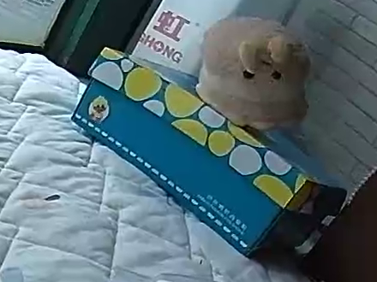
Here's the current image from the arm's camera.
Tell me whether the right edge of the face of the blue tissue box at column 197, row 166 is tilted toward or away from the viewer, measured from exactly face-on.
toward the viewer

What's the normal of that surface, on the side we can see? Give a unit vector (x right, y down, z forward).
x=-0.54, y=0.05, z=-0.84

